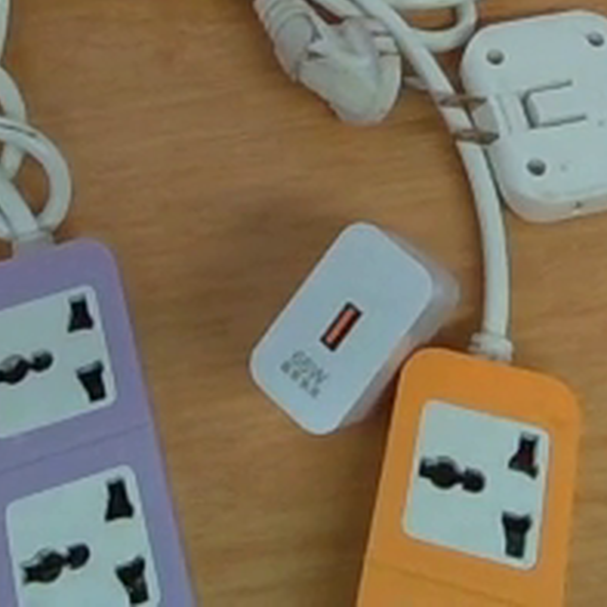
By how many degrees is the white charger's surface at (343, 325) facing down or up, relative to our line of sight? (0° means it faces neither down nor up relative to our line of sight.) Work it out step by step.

Normal (right, down, forward): x=-0.22, y=-0.03, z=-0.97
Result: 1 degree up.

